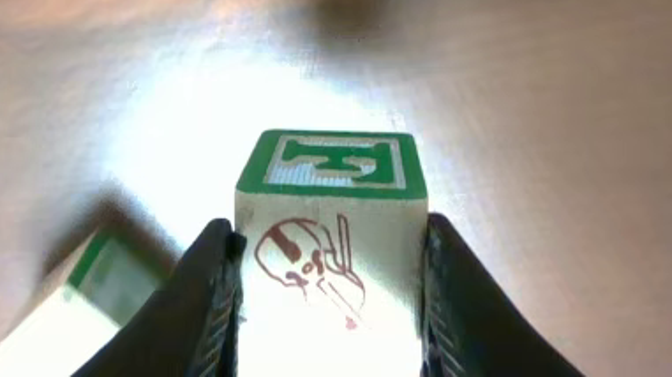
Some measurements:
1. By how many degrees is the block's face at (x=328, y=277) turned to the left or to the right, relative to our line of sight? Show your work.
Normal (right, down, forward): x=-0.08, y=0.30, z=-0.95
Result: left by 6°
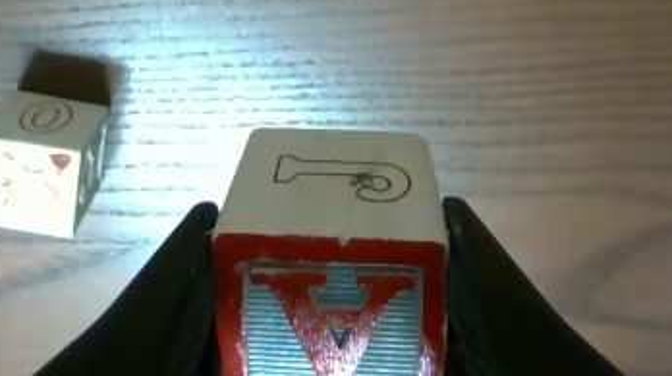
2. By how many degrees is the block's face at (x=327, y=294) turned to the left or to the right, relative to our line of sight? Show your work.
Normal (right, down, forward): x=-0.02, y=0.41, z=-0.91
Result: left by 2°
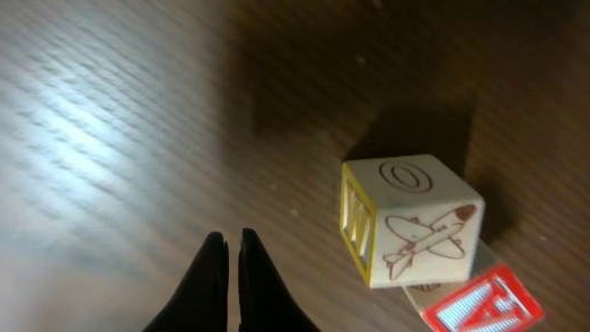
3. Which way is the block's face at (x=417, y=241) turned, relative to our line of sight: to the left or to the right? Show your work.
Normal (right, down, forward): x=0.22, y=0.41, z=-0.88
Result: right
